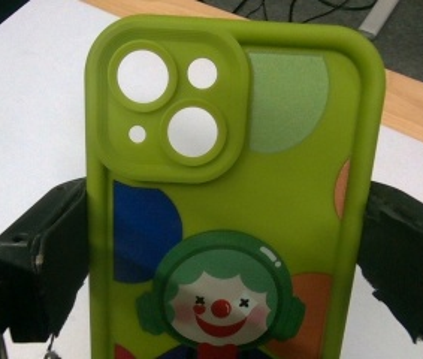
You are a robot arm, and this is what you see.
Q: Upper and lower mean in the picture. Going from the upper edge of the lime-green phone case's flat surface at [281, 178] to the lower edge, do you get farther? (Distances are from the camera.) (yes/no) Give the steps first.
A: Normal (right, down, forward): [0.09, 0.16, -0.98]
Result: Yes.
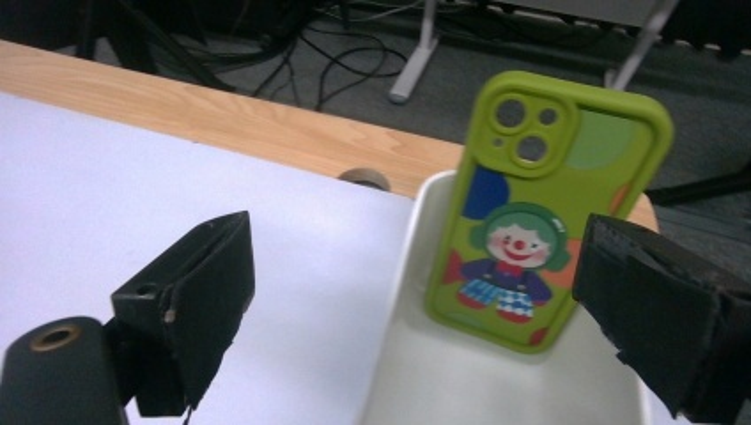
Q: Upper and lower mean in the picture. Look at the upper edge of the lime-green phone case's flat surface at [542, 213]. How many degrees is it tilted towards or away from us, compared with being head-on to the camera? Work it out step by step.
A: Normal (right, down, forward): [-0.32, 0.52, -0.80]
Result: Towards by 31°.
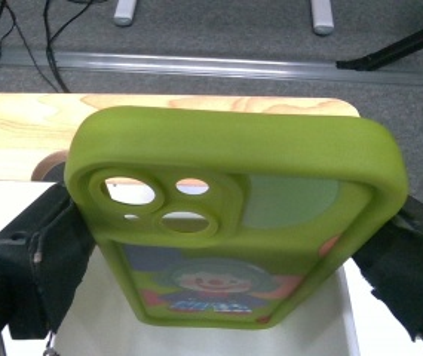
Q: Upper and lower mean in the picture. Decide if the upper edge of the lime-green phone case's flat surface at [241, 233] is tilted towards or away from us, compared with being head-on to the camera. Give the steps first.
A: Normal (right, down, forward): [-0.02, 0.79, -0.62]
Result: Towards.
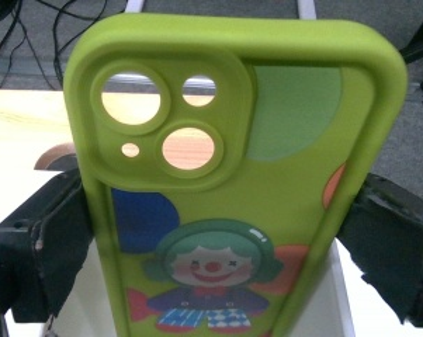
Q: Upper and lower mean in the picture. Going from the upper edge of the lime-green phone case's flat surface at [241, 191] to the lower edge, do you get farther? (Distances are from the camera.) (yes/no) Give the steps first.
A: Normal (right, down, forward): [0.06, 0.54, -0.84]
Result: Yes.
